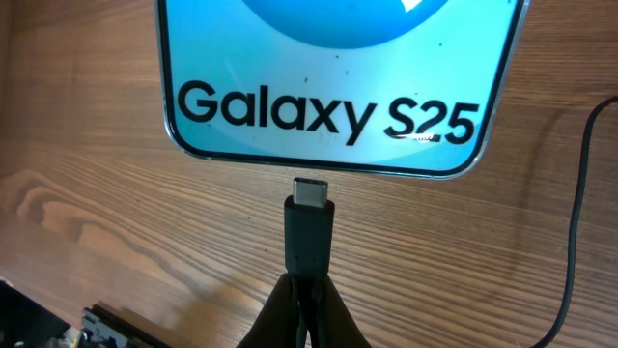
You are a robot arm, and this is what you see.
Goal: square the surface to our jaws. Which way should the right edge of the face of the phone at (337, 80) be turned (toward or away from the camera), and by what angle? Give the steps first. Normal (right, down, forward): [-0.04, 0.31, -0.95]
Line between the fingertips: [1.00, 0.01, 0.00]
Result: turn it away from the camera by 2 degrees
